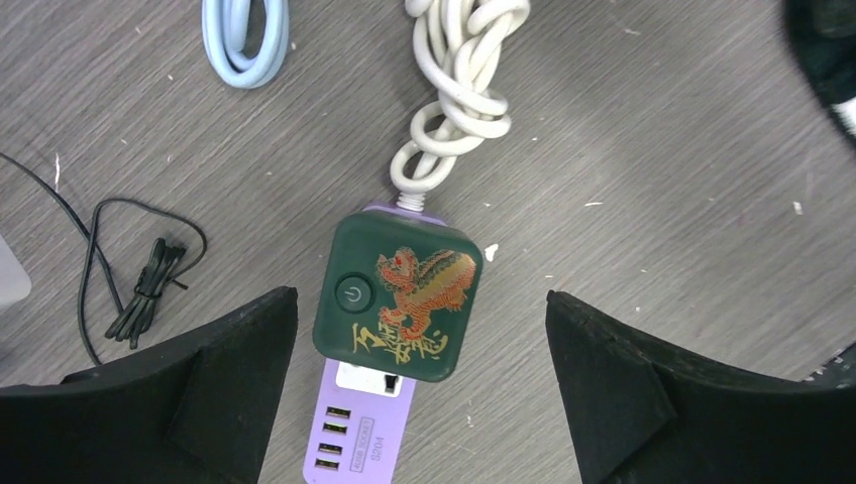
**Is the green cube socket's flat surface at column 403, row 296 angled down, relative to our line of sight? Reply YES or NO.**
YES

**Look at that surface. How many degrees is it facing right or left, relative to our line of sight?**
Left by 4°.

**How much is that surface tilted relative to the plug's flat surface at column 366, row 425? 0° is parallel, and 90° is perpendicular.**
4°.

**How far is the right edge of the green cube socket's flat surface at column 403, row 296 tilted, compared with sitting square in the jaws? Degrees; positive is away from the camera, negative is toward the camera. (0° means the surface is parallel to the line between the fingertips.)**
0

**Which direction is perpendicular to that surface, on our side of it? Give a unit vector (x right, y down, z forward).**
x=-0.01, y=0.10, z=-1.00

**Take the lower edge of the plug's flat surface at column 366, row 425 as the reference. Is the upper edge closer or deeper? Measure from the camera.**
Closer.

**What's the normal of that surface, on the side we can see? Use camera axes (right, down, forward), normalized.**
x=0.04, y=0.15, z=-0.99

